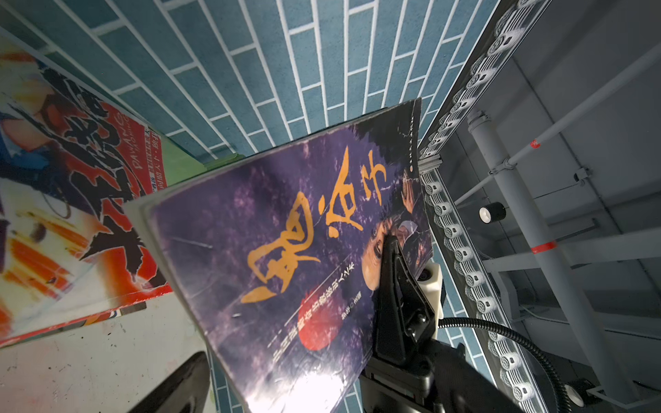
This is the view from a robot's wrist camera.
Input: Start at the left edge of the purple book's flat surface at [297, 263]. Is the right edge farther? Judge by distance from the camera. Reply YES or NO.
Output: YES
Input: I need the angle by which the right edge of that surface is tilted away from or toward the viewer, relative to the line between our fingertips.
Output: 46° away.
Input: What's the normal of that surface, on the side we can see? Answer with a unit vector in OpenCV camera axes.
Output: [0.75, -0.06, -0.65]
